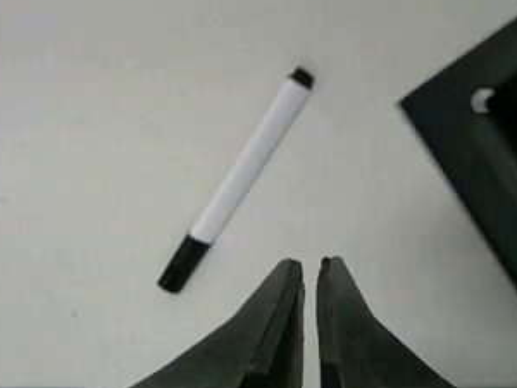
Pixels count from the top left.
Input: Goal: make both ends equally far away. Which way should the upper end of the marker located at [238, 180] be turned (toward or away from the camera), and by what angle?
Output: Turn it away from the camera by 10°.
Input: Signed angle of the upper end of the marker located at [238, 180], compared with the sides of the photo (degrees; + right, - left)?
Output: 33
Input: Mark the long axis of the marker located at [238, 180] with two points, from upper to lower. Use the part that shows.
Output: [309, 72] and [166, 290]
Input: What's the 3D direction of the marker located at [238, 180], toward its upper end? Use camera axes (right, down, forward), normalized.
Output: (0.54, -0.82, -0.17)
